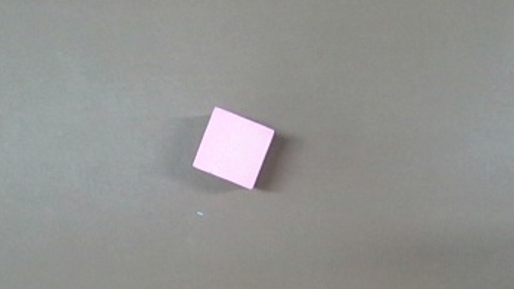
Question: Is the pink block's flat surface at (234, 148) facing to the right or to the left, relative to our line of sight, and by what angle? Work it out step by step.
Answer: Normal (right, down, forward): [-0.03, -0.08, -1.00]
Result: 4 degrees to the left

